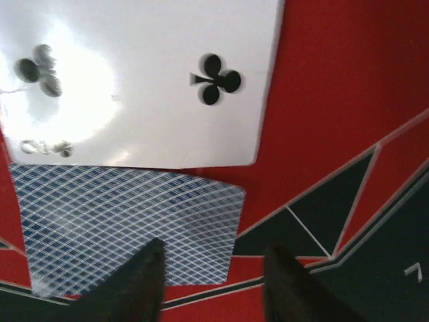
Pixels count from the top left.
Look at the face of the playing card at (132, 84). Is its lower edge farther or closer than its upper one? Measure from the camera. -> Farther
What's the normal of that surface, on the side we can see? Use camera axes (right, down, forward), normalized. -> (0.05, 0.47, -0.88)
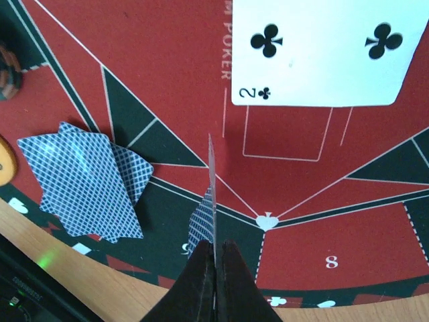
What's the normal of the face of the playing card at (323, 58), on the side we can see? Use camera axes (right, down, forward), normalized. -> (-0.10, 0.50, -0.86)
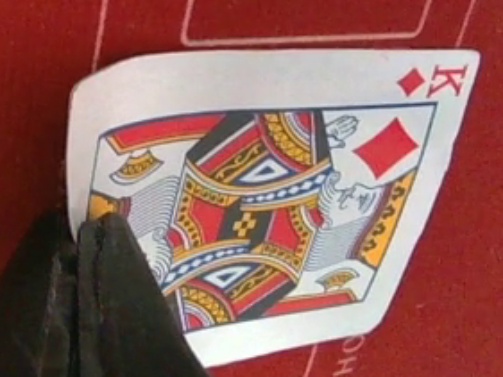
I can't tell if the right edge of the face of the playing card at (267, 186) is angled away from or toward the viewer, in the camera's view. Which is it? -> Away
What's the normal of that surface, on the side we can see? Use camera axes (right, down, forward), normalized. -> (0.56, 0.55, -0.62)
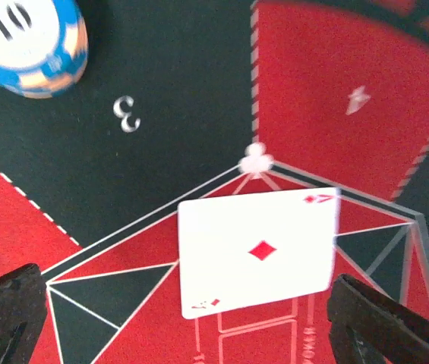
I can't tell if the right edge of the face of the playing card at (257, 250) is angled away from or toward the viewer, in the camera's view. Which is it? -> Away
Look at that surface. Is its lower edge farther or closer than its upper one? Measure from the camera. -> Farther
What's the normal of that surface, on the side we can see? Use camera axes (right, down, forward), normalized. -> (0.32, 0.21, -0.92)
